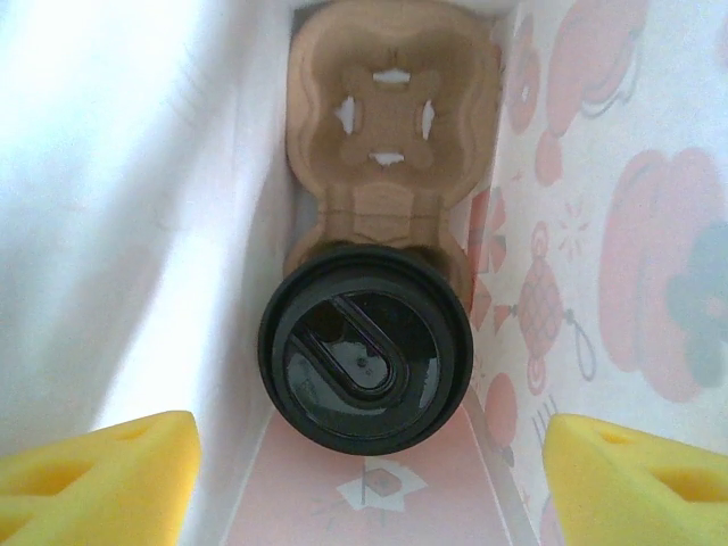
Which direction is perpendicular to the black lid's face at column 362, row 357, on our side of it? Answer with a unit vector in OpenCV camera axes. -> x=-0.07, y=0.27, z=-0.96
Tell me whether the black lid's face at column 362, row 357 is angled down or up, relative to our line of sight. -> Down.
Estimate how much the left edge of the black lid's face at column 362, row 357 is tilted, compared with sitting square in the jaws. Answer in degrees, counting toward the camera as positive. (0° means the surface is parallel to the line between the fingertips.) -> -3
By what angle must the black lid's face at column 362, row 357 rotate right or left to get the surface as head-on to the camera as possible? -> Turn it right by 5 deg.
